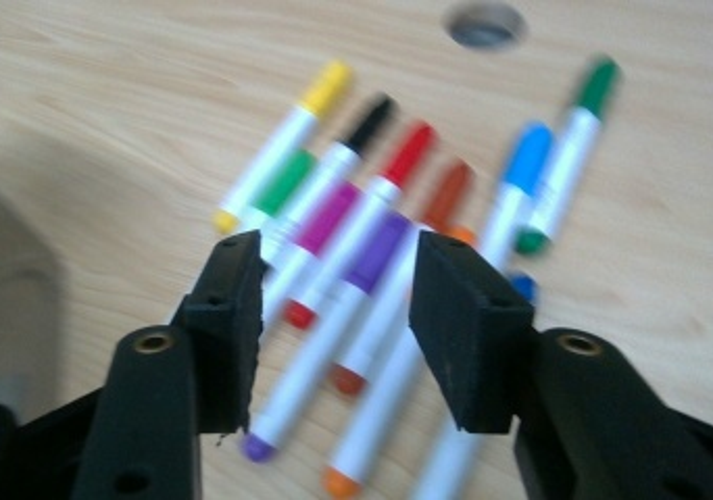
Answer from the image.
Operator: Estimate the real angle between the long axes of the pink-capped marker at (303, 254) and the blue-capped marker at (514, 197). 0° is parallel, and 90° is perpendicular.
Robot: 6°.
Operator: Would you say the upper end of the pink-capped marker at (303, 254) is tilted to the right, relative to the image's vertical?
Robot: Yes.
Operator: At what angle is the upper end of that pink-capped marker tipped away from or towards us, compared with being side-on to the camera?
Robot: 17° away from us.
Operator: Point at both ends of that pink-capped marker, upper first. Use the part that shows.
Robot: (351, 184) and (256, 323)
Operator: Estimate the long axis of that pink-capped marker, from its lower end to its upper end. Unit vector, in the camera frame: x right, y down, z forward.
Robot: [0.50, -0.79, 0.36]
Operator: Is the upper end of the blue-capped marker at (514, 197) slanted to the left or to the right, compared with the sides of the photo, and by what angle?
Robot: 21° to the right.
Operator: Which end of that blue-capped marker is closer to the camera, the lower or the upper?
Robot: The lower end.
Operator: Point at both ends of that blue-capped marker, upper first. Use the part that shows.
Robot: (542, 123) and (487, 266)
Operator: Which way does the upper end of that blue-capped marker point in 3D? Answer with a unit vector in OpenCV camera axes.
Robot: [0.41, -0.83, 0.37]
